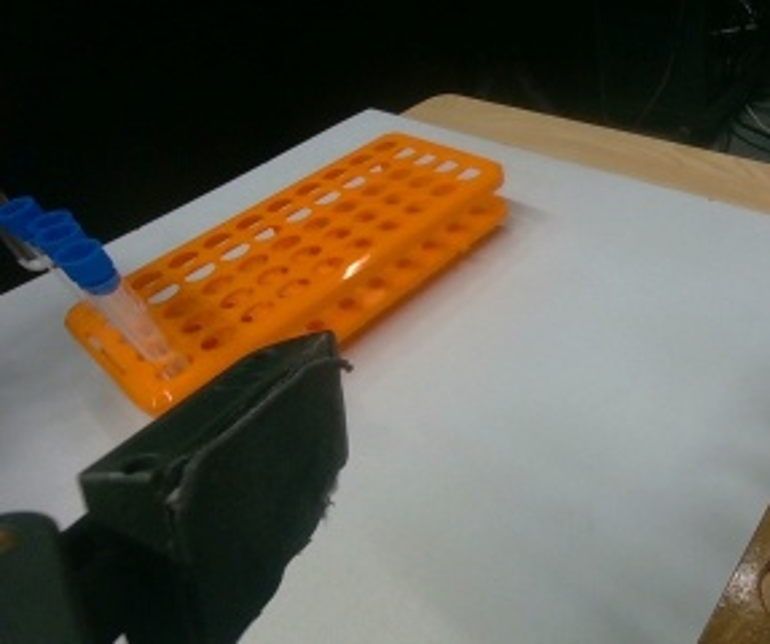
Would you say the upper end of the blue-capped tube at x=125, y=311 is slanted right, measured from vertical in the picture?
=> no
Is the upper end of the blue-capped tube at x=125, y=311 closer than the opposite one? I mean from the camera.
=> yes
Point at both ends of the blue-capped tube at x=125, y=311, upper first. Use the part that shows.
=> x=68, y=242 and x=176, y=374
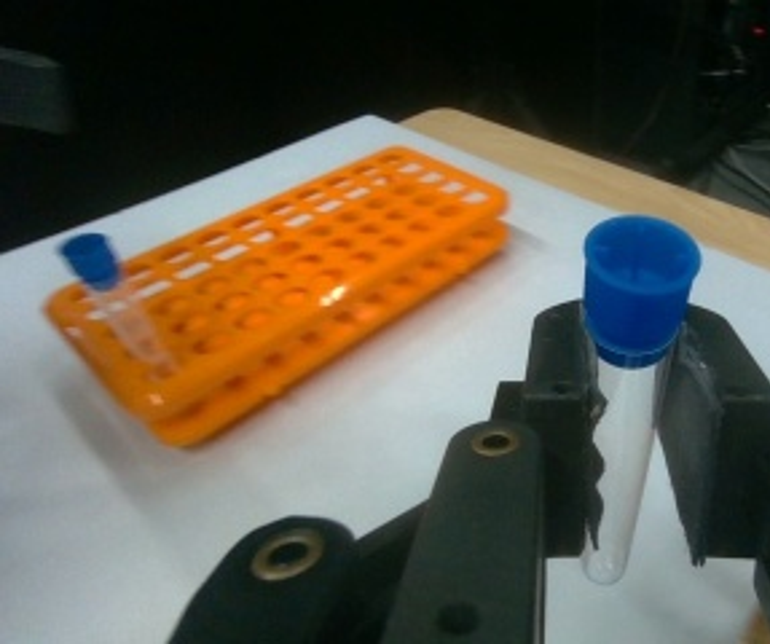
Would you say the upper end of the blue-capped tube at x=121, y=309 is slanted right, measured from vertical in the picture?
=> no
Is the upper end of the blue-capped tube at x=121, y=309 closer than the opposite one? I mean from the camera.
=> yes
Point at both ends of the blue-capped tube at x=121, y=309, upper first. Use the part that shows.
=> x=75, y=236 and x=164, y=377
